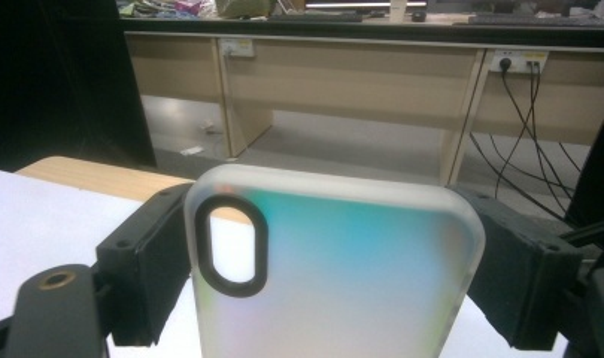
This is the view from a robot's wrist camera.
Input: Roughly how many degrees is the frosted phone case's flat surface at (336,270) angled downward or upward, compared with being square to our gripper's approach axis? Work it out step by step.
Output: Normal (right, down, forward): (-0.07, 0.40, -0.91)
Fingers: (-0.05, -0.31, 0.95)
Result: Downward by 6°.
